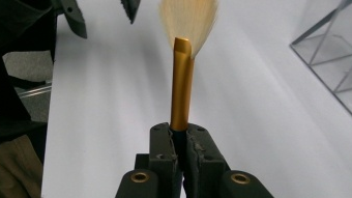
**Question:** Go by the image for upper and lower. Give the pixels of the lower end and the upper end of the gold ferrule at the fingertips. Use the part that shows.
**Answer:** (180, 130) and (184, 37)

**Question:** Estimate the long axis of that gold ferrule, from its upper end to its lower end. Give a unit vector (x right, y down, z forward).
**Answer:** [-0.03, 0.92, 0.39]

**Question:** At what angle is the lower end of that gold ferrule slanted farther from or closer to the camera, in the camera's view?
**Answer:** 21 degrees farther

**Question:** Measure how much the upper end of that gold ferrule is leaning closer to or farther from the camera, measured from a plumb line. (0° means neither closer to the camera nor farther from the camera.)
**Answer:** 27 degrees farther

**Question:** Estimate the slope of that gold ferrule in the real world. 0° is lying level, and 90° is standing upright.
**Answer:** 62 degrees

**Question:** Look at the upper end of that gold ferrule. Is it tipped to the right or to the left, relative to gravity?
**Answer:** right

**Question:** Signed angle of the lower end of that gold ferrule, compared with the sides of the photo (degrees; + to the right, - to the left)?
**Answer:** -3

